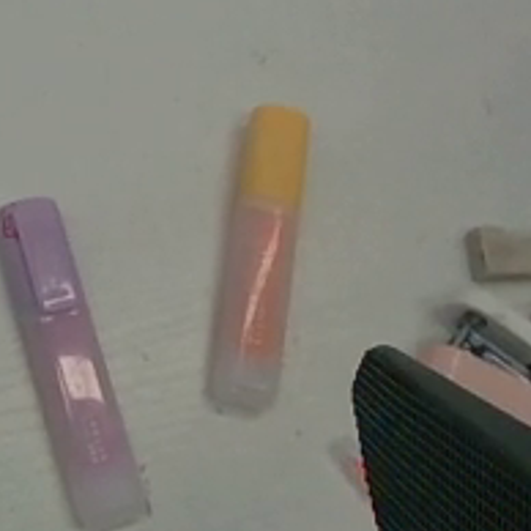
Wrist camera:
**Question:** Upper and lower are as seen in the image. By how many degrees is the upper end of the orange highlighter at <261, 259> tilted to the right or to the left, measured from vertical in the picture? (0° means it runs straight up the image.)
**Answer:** 8° to the right

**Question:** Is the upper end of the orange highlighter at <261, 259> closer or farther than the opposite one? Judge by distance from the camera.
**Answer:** Farther

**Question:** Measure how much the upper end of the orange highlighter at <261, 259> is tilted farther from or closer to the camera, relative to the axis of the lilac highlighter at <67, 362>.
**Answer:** 11° farther from the camera

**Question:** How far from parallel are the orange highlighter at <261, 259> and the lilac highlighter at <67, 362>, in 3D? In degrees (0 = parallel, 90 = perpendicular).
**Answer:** 27°

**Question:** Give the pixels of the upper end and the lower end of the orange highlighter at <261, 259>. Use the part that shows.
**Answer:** <281, 106> and <240, 410>

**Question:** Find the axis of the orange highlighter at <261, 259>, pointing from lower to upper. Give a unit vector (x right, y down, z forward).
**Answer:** (0.13, -0.93, 0.33)

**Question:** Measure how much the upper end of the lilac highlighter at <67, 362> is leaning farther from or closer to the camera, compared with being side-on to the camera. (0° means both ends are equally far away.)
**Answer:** 7° farther from the camera

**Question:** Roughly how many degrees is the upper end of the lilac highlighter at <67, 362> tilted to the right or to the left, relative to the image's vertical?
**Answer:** 16° to the left

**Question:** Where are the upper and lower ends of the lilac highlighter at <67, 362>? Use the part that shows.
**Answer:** <21, 201> and <114, 529>

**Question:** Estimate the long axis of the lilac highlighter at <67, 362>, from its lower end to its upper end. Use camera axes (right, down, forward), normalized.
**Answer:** (-0.31, -0.94, 0.15)

